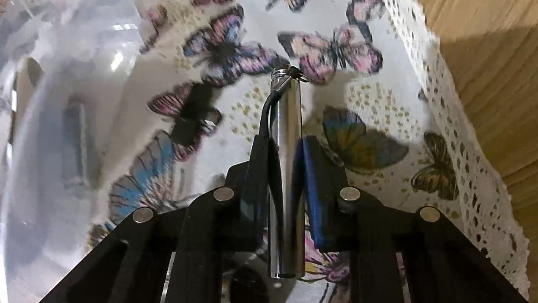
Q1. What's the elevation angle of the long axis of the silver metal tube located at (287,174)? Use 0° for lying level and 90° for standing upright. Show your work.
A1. Ends: upper (287,69); lower (285,278)
Axis, lower to upper (right, down, forward): (0.03, -0.96, 0.26)
Up: (-0.06, -0.30, -0.95)
Result: 2°

